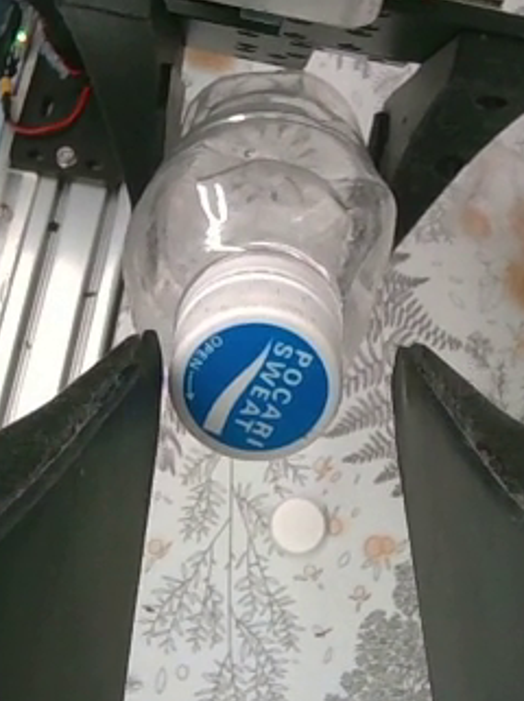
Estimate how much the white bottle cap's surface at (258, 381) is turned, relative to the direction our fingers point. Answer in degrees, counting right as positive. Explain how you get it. Normal (right, down, forward): x=-0.02, y=0.49, z=-0.87
Fingers: x=0.02, y=-0.83, z=0.55
Result: 0
